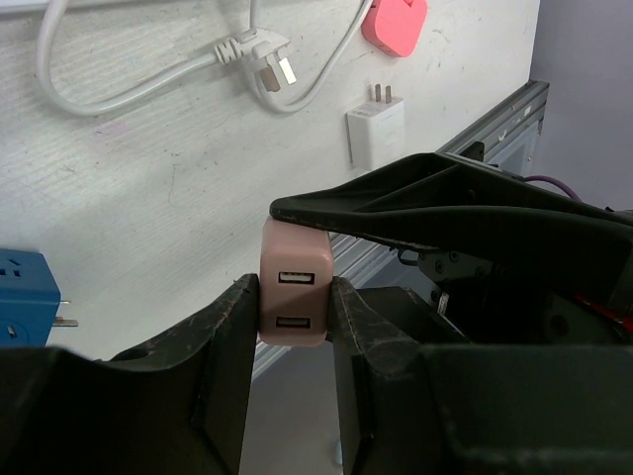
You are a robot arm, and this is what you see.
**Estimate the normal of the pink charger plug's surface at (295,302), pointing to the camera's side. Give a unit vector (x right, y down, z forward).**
(0.08, 0.32, -0.94)

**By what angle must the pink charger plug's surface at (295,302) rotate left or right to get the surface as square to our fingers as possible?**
Turn it 5° left

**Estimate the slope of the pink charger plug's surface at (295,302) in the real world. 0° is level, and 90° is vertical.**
38°

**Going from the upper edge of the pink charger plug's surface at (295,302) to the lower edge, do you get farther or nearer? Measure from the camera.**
Farther

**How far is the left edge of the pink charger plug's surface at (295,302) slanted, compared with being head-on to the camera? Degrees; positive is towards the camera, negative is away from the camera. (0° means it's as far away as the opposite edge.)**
2

